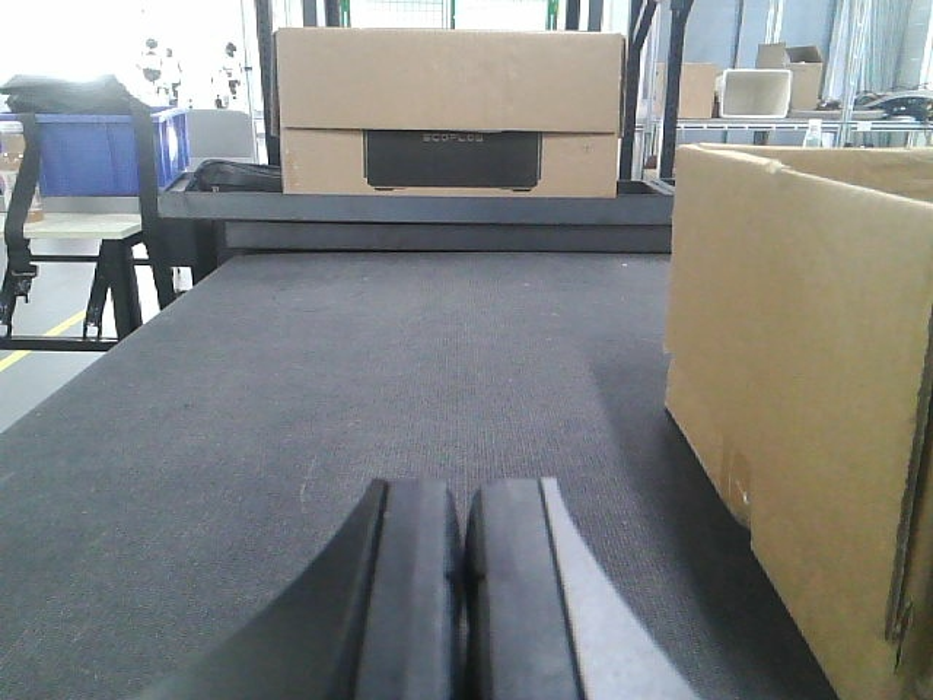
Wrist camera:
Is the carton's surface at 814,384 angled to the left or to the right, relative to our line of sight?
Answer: Left
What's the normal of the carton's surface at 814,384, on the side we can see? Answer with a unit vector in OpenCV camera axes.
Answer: x=-1.00, y=0.03, z=0.03
